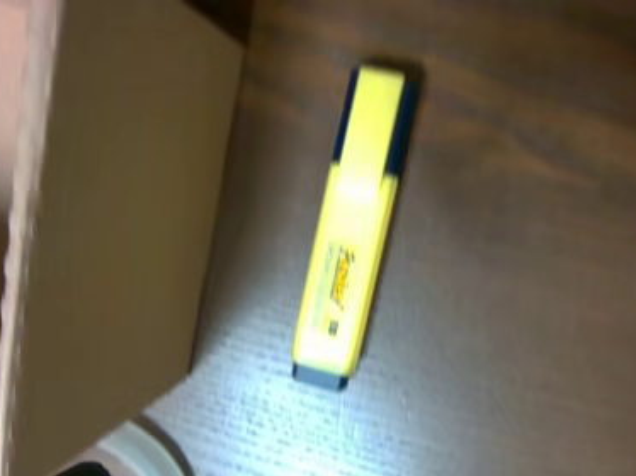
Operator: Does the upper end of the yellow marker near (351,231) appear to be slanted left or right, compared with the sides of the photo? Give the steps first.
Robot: Ends: upper (390,69); lower (315,384)
Result: Right
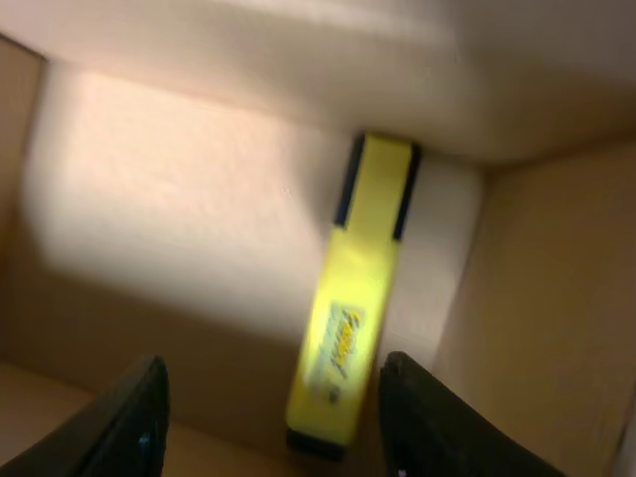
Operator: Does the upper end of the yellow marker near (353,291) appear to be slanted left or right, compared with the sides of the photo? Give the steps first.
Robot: Ends: upper (392,139); lower (310,452)
Result: Right
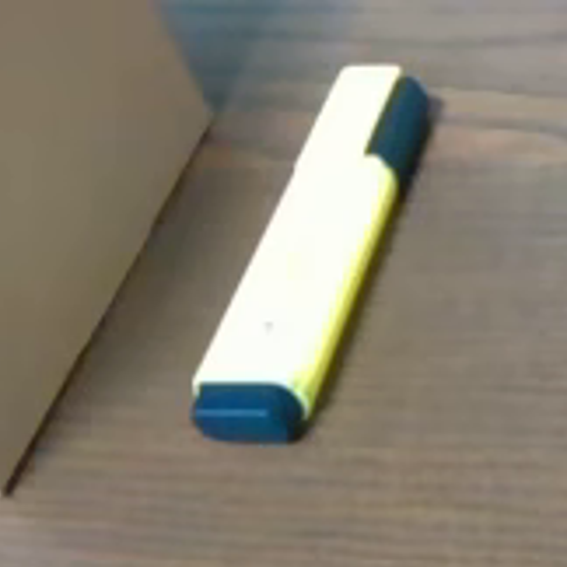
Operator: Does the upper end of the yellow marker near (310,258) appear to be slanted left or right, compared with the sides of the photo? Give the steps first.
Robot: Ends: upper (395,66); lower (229,442)
Result: Right
